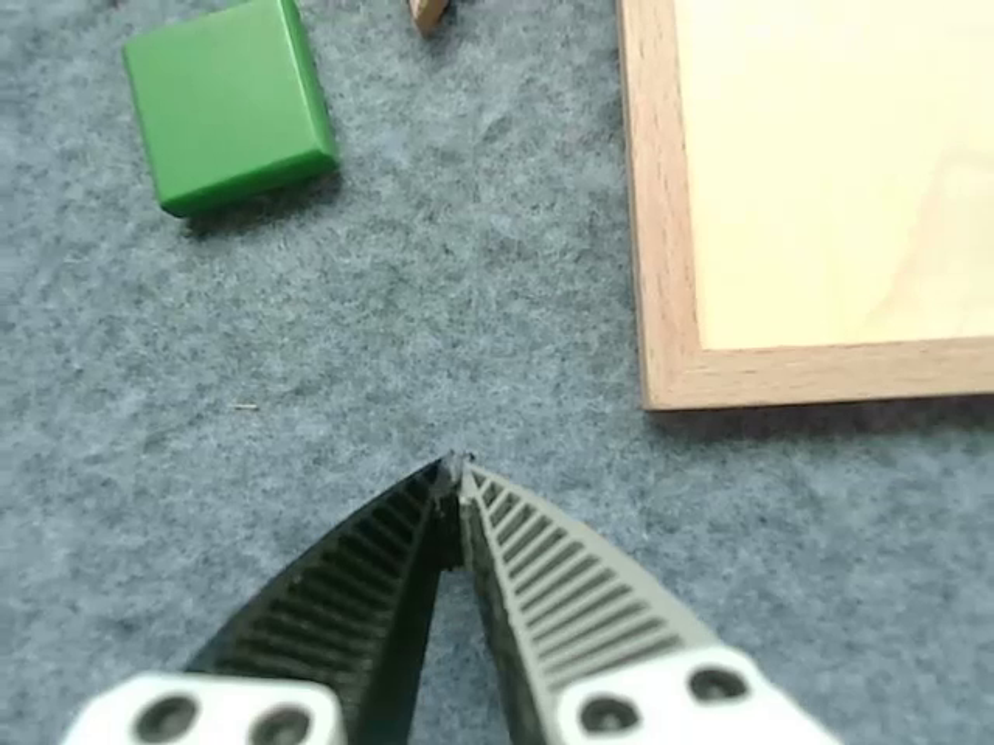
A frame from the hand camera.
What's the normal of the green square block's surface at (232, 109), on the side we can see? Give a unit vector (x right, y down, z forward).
[-0.08, -0.09, -0.99]
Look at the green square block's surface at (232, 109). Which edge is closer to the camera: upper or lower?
Lower.
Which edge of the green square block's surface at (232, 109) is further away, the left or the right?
Left.
